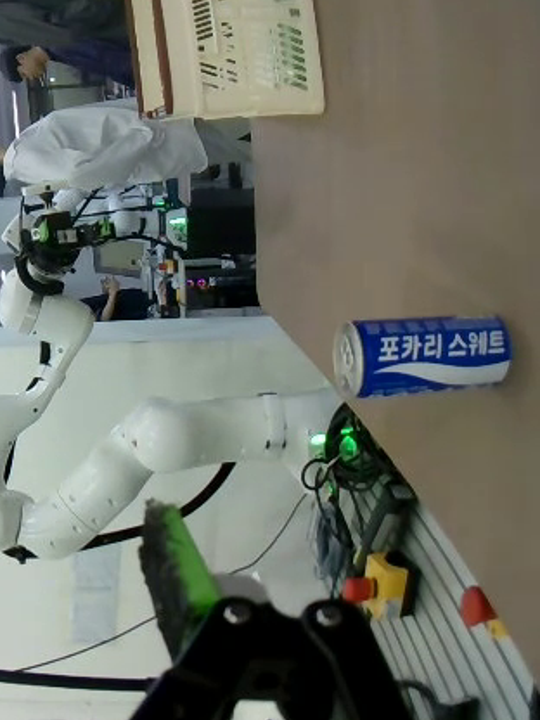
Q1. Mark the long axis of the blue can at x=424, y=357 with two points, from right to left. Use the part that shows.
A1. x=511, y=351 and x=335, y=362

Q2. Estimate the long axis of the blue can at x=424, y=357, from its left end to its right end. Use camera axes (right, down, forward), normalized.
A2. (0.97, -0.05, 0.24)

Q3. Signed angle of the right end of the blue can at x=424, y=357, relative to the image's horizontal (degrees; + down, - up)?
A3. -4

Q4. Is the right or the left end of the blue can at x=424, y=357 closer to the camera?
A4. The left end.

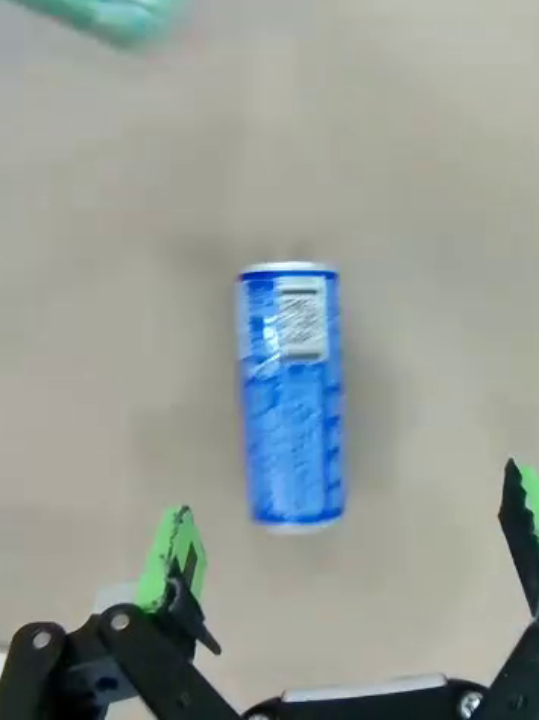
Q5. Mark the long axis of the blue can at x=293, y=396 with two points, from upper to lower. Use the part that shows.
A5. x=284, y=262 and x=303, y=530

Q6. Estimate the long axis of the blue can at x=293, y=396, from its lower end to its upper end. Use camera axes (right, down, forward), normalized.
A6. (-0.07, -0.99, -0.10)

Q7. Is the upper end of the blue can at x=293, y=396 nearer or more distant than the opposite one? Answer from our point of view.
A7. Nearer.

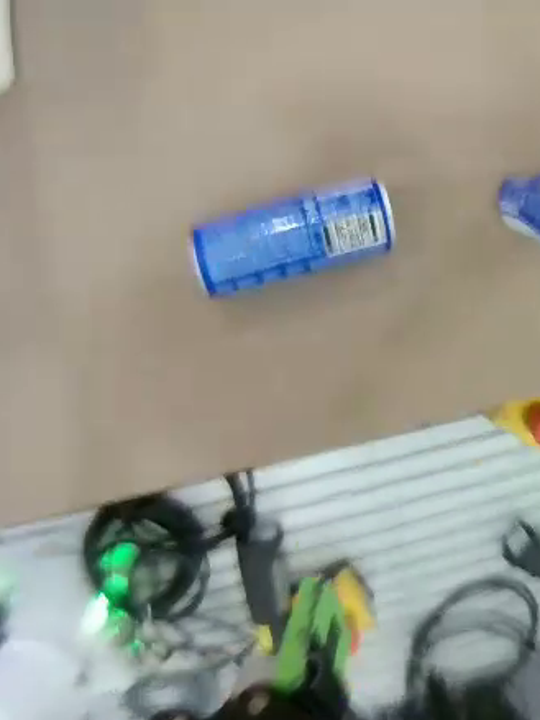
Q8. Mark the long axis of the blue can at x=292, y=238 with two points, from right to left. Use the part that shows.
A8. x=391, y=212 and x=194, y=267

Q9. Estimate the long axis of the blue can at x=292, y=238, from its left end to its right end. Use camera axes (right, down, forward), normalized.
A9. (0.96, -0.28, -0.10)

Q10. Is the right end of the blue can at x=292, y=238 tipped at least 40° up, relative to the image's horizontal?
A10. No.

